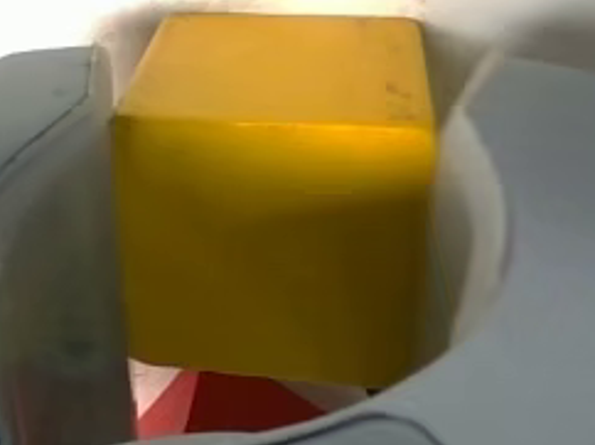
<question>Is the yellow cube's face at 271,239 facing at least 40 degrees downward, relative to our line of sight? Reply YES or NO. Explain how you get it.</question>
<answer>Normal (right, down, forward): [-0.11, 0.45, -0.89]
Result: NO</answer>
